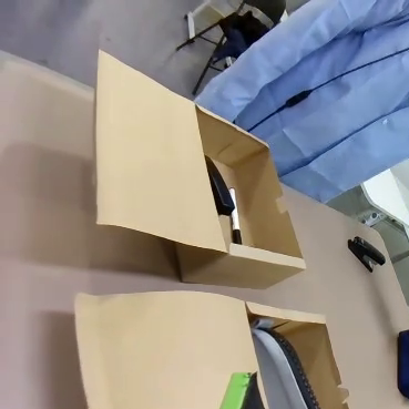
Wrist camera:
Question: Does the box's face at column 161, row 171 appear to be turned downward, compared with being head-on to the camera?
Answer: no

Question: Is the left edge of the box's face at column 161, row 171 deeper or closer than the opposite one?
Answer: closer

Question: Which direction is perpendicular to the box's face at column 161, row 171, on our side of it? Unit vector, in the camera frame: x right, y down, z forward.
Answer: [0.73, -0.47, -0.50]

